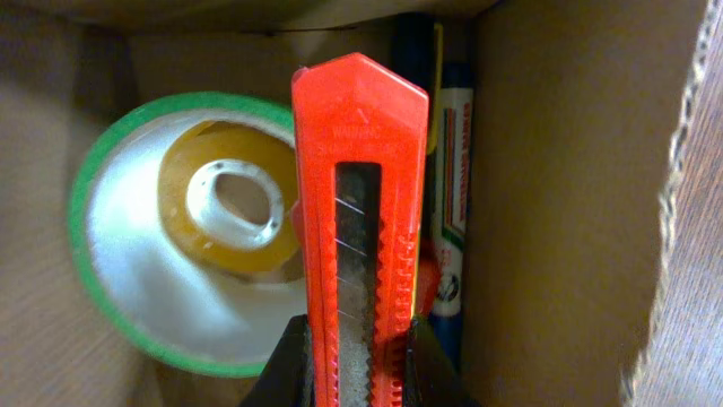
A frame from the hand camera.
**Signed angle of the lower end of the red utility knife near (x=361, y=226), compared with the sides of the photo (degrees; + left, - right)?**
0

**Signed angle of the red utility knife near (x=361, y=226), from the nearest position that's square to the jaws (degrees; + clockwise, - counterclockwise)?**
-1

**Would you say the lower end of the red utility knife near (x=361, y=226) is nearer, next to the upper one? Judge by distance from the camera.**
Nope.

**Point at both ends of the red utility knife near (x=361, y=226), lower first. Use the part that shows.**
(x=361, y=406) and (x=361, y=54)

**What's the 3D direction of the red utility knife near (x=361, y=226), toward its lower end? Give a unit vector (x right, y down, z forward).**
[0.00, 0.93, 0.36]

